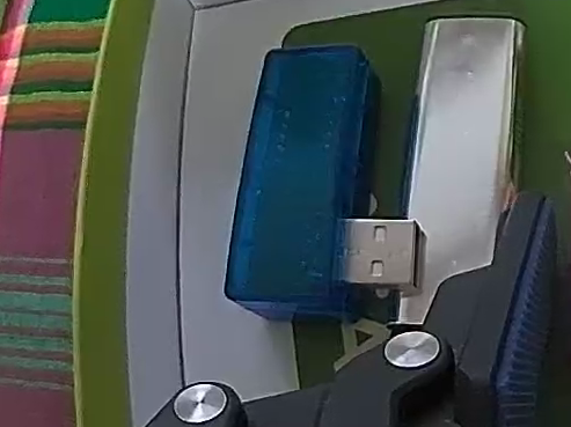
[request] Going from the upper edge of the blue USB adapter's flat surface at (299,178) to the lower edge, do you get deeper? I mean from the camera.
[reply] nope
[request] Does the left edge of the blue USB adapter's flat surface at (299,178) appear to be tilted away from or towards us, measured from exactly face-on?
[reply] away
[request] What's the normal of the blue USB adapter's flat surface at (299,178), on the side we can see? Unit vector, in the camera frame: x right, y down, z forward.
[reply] [-0.36, -0.34, -0.87]
